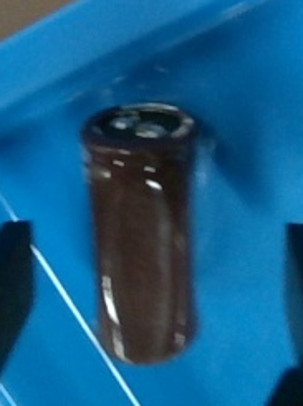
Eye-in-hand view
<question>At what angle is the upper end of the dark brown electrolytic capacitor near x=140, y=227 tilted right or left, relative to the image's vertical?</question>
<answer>left by 4 degrees</answer>
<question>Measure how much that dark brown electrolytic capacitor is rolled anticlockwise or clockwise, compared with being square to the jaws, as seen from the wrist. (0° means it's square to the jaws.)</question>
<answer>anticlockwise by 1 degree</answer>
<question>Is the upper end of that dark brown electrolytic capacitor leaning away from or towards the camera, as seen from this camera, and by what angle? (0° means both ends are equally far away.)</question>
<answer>towards the camera by 29 degrees</answer>
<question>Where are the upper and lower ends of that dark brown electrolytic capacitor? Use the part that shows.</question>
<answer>x=131, y=104 and x=149, y=362</answer>
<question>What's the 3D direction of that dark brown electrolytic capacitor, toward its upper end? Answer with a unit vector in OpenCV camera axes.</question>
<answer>x=-0.07, y=-0.89, z=-0.45</answer>
